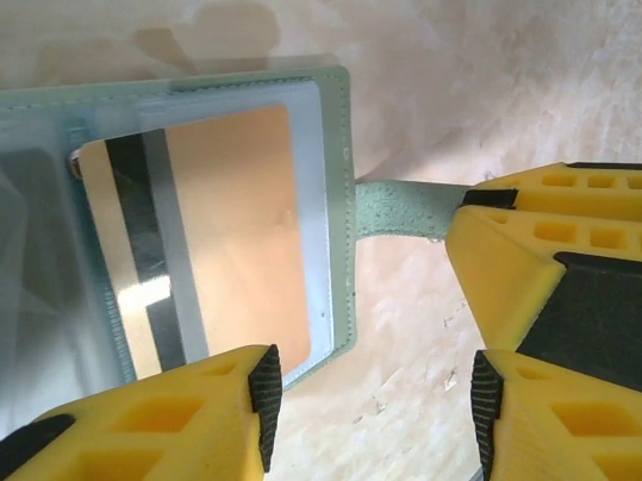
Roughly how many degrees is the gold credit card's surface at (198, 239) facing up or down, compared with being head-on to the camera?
17° down
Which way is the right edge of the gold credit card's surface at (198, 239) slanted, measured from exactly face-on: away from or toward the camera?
Away from the camera
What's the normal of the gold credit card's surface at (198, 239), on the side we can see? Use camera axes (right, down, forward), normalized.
(0.74, 0.24, -0.62)
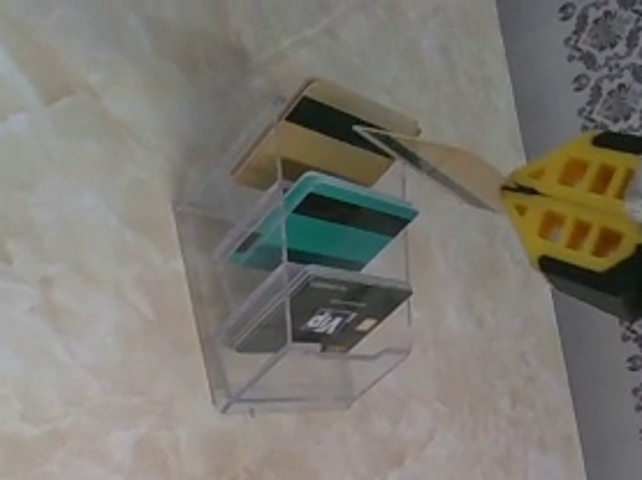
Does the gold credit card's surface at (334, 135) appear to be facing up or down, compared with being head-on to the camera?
Down
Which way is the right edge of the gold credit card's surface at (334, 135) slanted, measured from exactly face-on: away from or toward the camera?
Away from the camera
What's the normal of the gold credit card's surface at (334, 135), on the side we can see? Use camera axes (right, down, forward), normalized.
(0.61, 0.52, -0.60)
